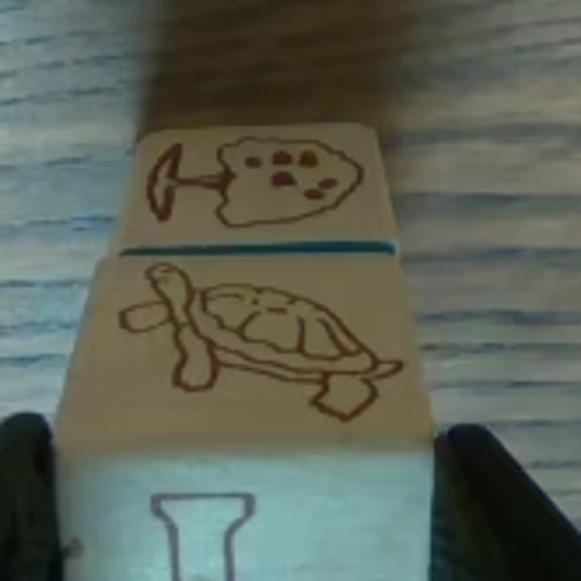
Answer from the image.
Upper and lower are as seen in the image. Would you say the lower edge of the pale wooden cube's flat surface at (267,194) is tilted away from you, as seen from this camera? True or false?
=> false
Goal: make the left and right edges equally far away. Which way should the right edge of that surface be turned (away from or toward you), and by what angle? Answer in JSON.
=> {"turn": "away", "degrees": 4}
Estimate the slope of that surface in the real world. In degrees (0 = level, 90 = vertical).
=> 87 degrees
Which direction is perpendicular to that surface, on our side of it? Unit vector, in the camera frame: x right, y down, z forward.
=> x=-0.02, y=-0.83, z=-0.56
